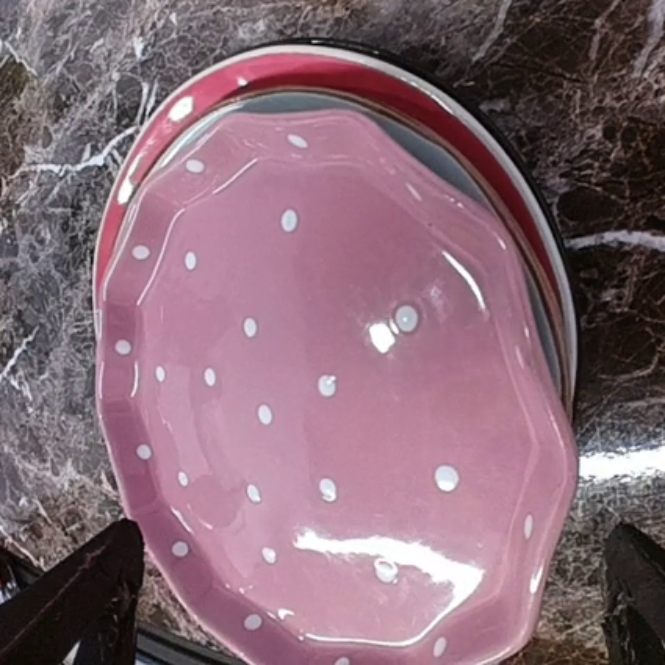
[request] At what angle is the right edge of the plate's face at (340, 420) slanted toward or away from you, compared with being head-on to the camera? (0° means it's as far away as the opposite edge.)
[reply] toward me by 40°
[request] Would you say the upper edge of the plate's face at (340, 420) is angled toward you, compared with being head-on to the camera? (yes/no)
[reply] yes
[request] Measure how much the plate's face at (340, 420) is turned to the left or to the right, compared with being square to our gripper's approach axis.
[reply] to the left by 36°
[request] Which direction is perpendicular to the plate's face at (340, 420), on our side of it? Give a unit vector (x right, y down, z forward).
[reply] x=-0.63, y=0.13, z=-0.77
